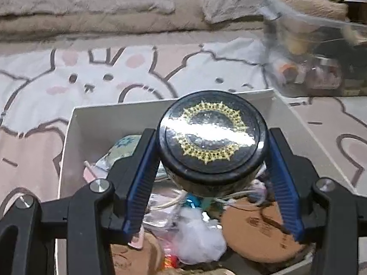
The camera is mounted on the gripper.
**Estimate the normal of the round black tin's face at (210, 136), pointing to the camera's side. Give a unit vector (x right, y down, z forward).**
(-0.05, -0.51, -0.86)

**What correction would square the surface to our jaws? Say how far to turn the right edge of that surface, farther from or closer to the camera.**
turn it 1° closer to the camera

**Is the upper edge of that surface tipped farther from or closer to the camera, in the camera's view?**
farther from the camera

